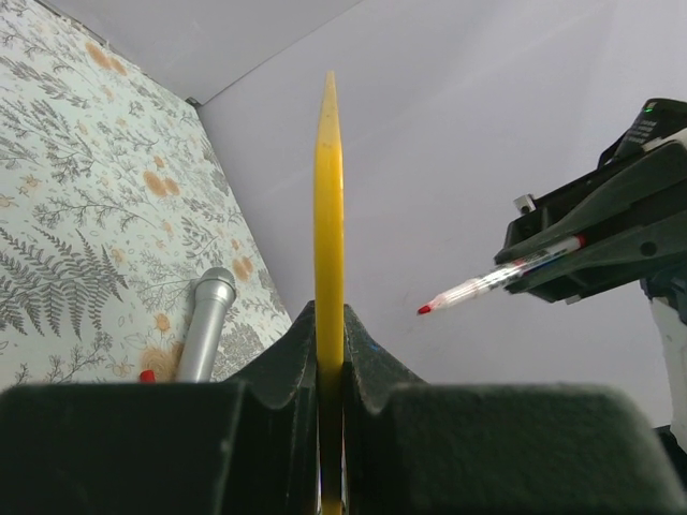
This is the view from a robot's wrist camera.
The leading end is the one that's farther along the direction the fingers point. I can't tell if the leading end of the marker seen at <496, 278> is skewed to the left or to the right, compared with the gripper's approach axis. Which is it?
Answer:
To the right.
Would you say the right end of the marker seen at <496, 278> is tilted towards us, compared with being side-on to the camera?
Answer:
No.
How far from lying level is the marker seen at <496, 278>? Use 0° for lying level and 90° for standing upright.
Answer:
51 degrees.
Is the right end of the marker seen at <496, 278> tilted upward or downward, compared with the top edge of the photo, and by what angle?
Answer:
Upward by 24 degrees.
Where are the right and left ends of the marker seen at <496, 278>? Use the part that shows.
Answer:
<584, 239> and <417, 313>
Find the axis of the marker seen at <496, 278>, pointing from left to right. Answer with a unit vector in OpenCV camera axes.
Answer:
(0.84, -0.28, 0.46)
